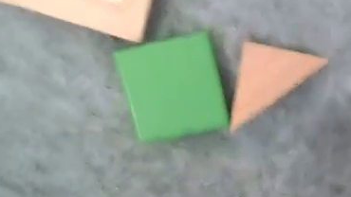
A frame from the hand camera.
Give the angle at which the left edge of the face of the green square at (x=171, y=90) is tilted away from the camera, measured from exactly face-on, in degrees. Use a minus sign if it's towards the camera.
6
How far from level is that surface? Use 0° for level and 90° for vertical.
2°
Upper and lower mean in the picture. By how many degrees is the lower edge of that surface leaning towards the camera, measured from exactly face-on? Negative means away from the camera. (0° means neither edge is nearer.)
-4
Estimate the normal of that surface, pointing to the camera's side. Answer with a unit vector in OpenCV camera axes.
(-0.09, 0.09, -0.99)
